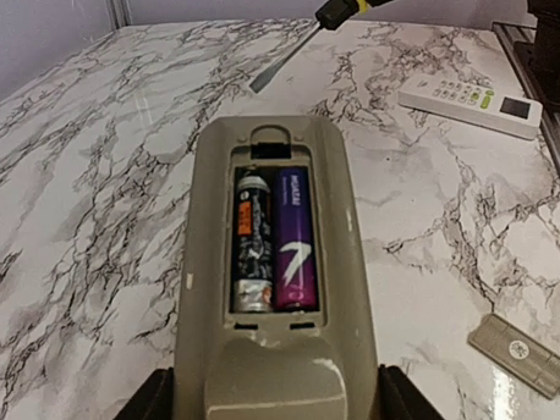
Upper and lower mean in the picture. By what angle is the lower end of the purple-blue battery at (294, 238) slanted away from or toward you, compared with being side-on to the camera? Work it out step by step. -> Ends: lower (297, 310); upper (291, 167)
Axis, upper to lower (right, down, forward): [0.02, 0.83, -0.56]
Result: 31 degrees toward me
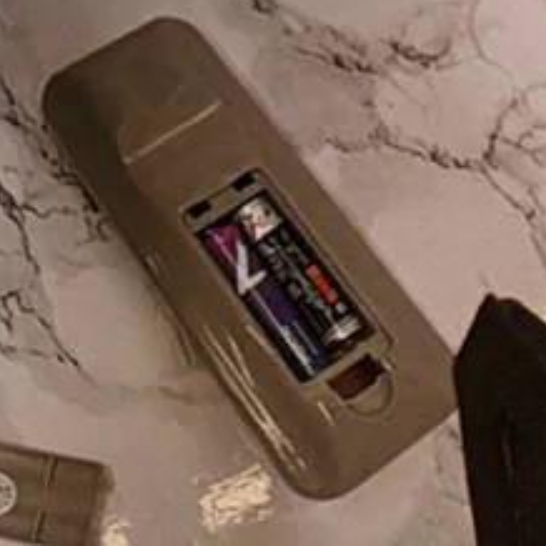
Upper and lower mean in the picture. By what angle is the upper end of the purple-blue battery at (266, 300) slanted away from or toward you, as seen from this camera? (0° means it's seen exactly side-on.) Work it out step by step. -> Ends: upper (213, 226); lower (320, 374)
Axis, lower to upper (right, down, forward): [-0.58, -0.79, 0.17]
Result: 9 degrees away from me
